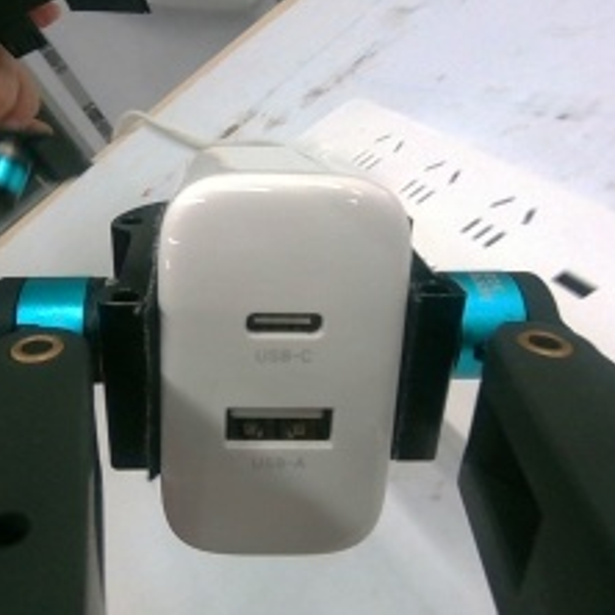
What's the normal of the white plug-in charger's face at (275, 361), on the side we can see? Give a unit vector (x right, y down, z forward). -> [0.12, 0.29, -0.95]
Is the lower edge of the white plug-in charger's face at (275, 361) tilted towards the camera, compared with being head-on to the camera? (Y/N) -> N
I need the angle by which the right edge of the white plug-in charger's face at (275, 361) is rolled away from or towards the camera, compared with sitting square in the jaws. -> towards the camera by 2°
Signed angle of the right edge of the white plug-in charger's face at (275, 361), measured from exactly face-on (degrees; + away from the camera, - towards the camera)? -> 5
